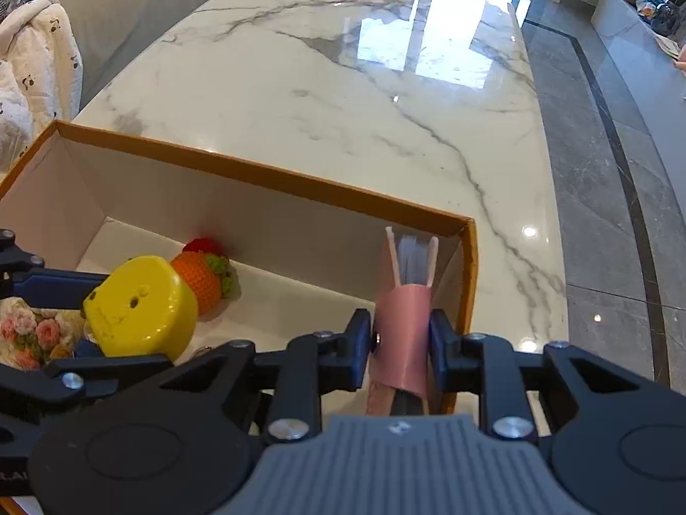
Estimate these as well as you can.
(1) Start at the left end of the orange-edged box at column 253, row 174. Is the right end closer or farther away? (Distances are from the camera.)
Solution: closer
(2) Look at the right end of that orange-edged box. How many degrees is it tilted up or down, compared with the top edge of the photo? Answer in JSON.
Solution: {"direction": "down", "degrees": 14}
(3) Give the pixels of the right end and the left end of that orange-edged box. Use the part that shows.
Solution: column 500, row 237 and column 14, row 118
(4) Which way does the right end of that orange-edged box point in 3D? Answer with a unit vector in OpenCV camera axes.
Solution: (0.96, 0.25, -0.13)
